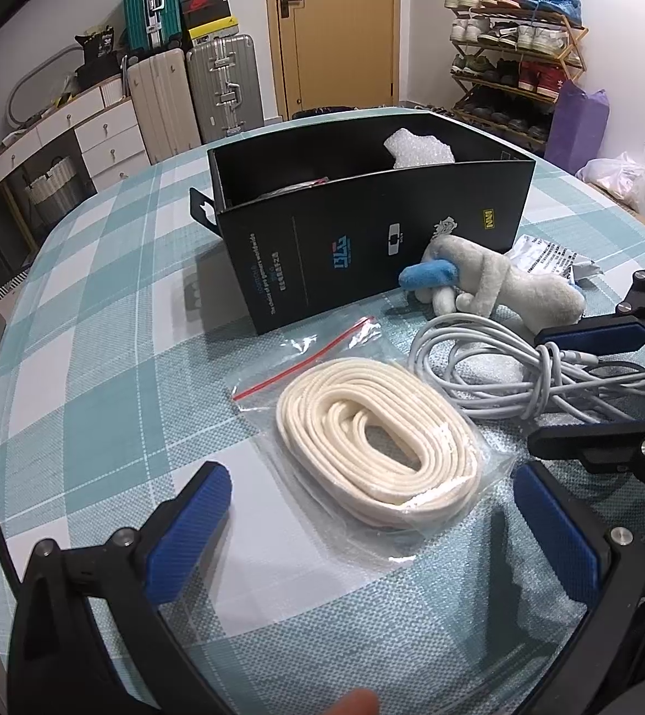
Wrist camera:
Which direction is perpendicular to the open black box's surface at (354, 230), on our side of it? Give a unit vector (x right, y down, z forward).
[0.35, 0.72, -0.60]
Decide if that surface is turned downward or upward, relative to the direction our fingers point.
downward
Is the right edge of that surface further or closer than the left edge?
further
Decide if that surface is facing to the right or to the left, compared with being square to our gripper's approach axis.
to the right
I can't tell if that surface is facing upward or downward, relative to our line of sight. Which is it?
downward
